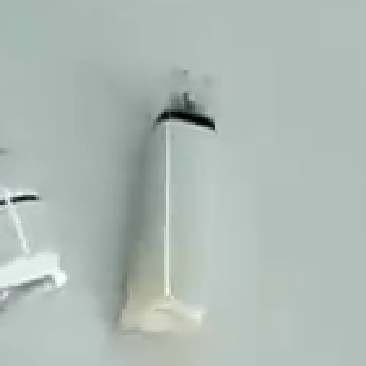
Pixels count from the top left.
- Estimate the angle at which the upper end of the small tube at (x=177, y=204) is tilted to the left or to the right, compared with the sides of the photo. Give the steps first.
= Ends: upper (x=189, y=74); lower (x=159, y=334)
Result: right by 7 degrees
